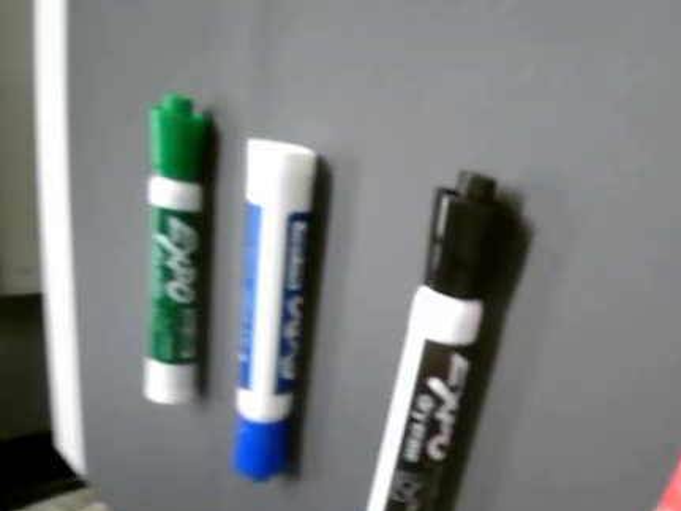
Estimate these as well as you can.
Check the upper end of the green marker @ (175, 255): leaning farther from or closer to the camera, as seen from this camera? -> Closer to the camera.
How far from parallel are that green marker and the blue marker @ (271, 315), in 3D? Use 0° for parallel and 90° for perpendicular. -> 1°.
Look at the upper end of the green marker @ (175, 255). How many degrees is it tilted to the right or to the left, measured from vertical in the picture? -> 1° to the right.
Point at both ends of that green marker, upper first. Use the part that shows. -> (179, 96) and (172, 402)
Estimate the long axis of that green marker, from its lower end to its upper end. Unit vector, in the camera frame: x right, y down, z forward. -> x=0.16, y=-0.96, z=-0.25
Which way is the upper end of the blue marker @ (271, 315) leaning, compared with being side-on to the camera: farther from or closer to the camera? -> Closer to the camera.
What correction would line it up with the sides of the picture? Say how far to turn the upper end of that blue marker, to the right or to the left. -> Turn it 5° to the left.
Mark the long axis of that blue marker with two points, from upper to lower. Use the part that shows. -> (286, 143) and (257, 480)
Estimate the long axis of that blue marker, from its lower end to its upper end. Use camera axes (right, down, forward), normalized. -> x=0.16, y=-0.96, z=-0.24
